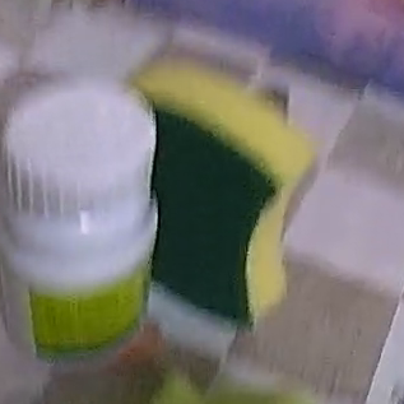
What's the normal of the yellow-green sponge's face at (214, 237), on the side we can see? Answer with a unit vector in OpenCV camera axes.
x=-0.47, y=0.61, z=-0.64
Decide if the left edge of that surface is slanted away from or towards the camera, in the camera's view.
away
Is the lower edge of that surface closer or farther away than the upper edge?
farther away
